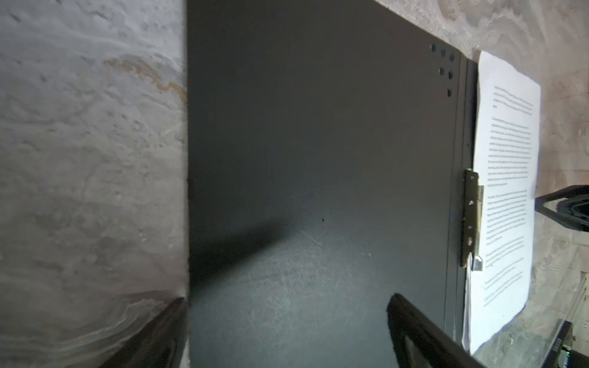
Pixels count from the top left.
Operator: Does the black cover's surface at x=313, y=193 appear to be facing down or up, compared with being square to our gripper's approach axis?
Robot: Up.
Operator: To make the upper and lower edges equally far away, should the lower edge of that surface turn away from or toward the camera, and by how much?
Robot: Turn it 4 degrees toward the camera.
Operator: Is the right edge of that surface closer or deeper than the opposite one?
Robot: Deeper.
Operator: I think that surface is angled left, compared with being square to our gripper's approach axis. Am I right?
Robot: No.
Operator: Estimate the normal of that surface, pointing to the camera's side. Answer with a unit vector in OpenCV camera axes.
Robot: x=0.49, y=0.02, z=-0.87
